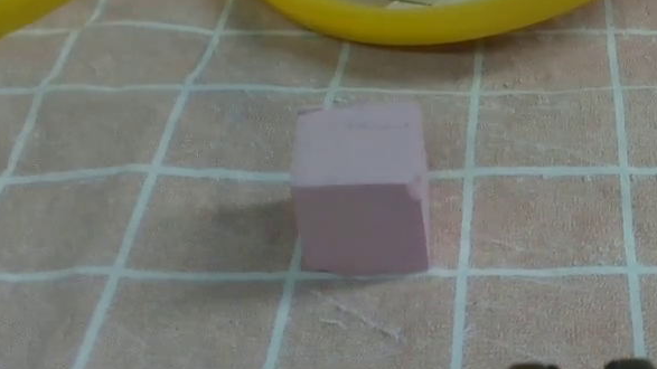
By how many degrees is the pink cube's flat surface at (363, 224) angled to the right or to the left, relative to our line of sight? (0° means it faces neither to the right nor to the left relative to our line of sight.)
left by 8°
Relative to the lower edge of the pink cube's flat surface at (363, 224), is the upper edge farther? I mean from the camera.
nope
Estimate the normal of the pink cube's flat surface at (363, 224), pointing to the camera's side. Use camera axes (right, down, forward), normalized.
x=-0.12, y=0.69, z=-0.72
